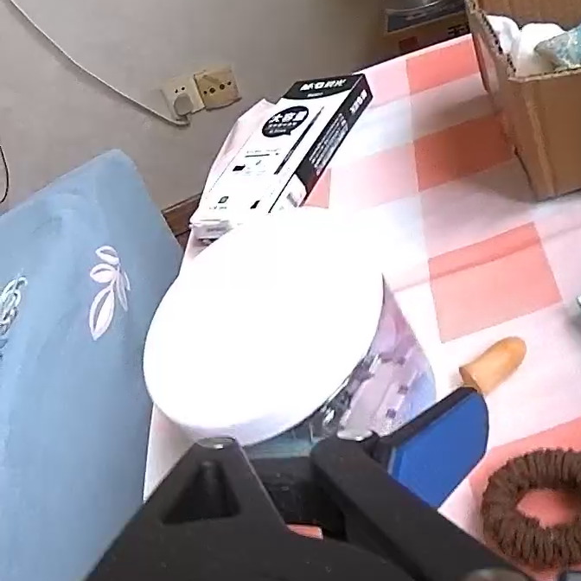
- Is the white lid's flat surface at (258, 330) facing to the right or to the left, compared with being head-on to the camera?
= To the left.
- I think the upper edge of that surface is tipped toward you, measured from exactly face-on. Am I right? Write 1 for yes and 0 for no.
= 0
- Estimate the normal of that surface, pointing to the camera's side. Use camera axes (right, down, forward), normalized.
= (-0.43, -0.66, -0.62)
